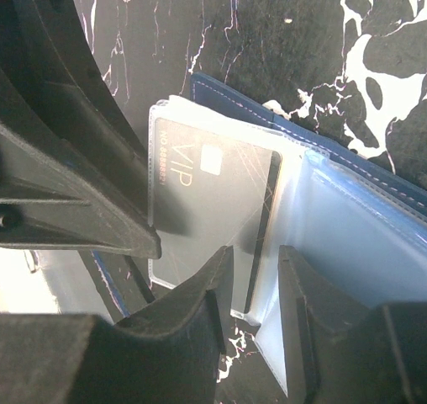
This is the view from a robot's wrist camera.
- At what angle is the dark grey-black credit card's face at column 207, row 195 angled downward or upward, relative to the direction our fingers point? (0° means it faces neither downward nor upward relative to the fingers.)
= 21 degrees up.
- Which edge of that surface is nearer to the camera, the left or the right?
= Right.
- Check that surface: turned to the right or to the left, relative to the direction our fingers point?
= Left.
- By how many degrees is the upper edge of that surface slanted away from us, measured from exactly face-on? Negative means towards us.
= -28
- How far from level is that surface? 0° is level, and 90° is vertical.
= 36 degrees.
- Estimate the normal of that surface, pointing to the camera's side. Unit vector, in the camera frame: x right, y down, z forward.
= x=-0.34, y=0.46, z=-0.82
